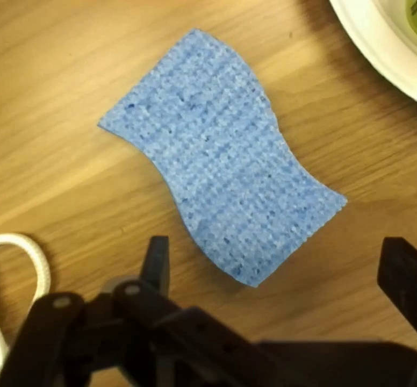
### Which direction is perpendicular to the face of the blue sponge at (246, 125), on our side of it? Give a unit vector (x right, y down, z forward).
[0.01, 0.14, -0.99]

